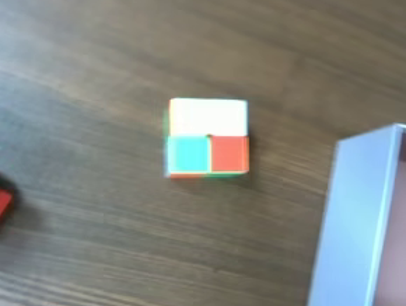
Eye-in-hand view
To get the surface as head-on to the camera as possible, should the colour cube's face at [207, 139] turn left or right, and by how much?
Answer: turn it 10° left
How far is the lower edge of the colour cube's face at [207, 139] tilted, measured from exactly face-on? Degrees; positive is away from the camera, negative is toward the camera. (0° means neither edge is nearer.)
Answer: -6
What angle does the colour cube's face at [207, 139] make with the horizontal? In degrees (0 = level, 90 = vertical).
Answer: 2°
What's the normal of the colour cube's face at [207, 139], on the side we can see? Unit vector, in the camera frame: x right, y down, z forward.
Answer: [0.16, -0.08, -0.98]
